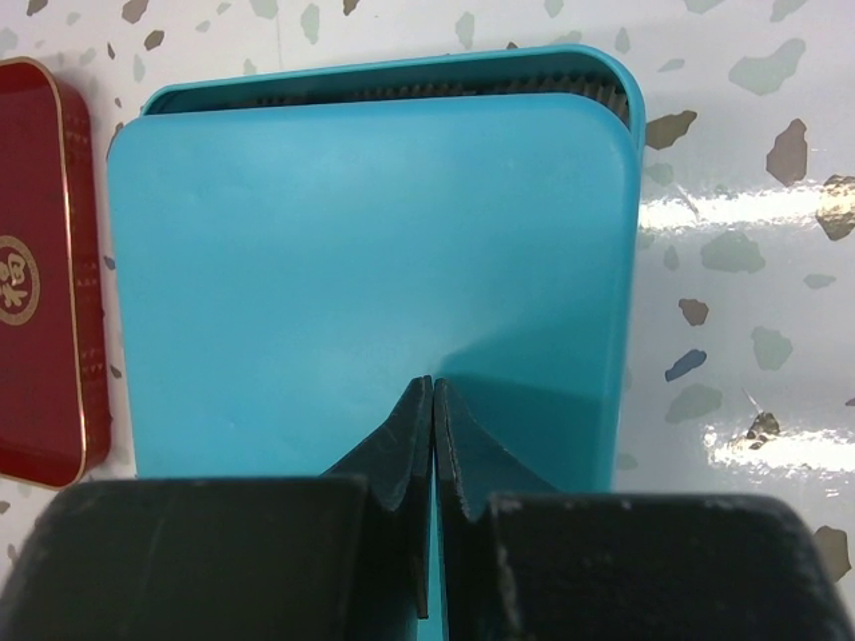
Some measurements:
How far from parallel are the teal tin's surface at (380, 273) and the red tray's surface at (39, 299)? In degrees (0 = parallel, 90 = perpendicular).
3 degrees.
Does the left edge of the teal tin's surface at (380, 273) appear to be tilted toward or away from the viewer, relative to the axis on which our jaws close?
Away.
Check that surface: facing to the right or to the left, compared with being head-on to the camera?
Left.
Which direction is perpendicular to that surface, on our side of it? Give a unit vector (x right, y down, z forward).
(-0.37, 0.14, -0.92)
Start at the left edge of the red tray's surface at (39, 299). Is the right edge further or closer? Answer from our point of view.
Closer.
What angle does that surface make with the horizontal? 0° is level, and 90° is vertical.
0 degrees.
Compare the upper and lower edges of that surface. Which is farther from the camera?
Lower.
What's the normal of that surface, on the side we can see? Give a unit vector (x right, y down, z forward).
(-0.39, 0.10, -0.92)
